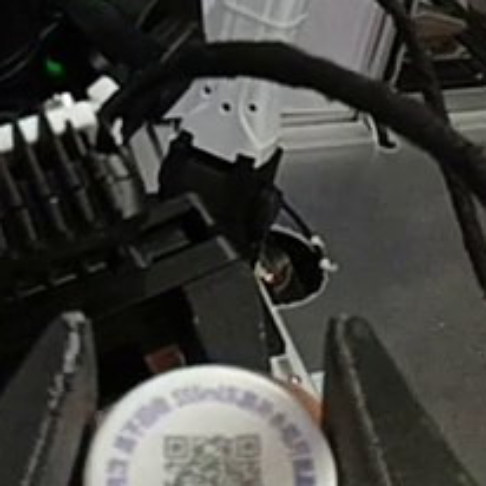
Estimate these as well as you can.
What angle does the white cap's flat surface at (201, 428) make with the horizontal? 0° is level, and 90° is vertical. 21°
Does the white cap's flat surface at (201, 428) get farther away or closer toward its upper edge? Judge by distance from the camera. farther away
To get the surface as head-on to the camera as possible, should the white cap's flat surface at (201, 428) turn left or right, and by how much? turn it left by 1°
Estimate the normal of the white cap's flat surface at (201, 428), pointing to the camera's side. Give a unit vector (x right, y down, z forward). (0.06, -0.44, -0.89)
